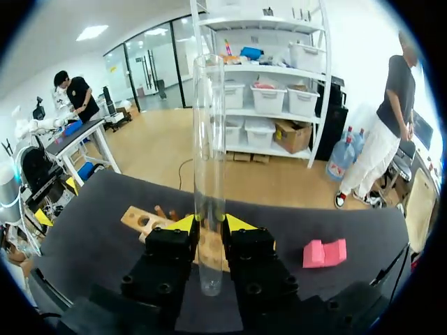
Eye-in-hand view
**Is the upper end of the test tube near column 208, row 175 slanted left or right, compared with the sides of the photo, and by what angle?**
Left by 1°

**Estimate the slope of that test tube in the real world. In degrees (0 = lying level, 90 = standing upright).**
50°

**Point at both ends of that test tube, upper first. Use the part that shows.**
column 208, row 54 and column 212, row 295

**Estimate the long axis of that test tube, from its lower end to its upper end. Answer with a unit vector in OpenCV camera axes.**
[-0.01, -1.00, 0.00]

